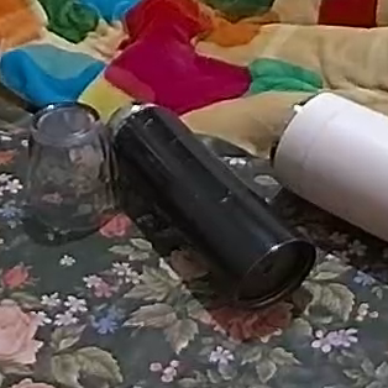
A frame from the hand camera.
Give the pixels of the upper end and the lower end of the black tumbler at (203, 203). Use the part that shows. (120, 110) and (290, 291)
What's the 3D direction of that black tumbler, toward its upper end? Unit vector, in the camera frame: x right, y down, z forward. (-0.50, -0.58, 0.64)
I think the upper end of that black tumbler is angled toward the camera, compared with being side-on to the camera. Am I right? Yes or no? no
